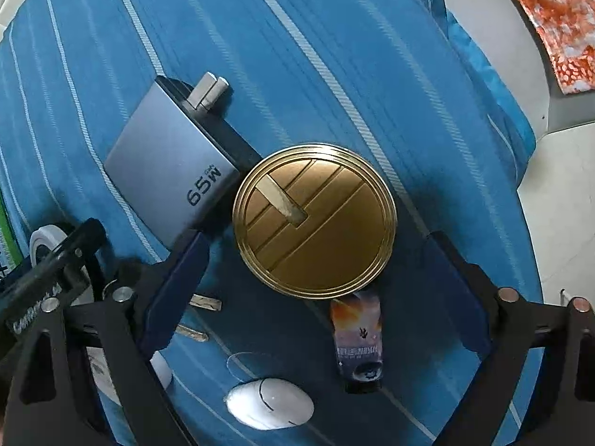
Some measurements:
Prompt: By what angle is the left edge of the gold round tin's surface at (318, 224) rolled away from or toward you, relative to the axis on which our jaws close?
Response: away from me by 5°

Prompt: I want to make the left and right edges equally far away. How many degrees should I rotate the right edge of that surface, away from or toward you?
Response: turn it away from me by 4°

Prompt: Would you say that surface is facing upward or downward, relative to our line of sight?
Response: downward

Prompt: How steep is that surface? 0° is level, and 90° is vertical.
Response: 1°

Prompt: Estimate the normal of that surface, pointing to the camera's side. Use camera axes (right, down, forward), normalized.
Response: x=-0.13, y=0.29, z=-0.95

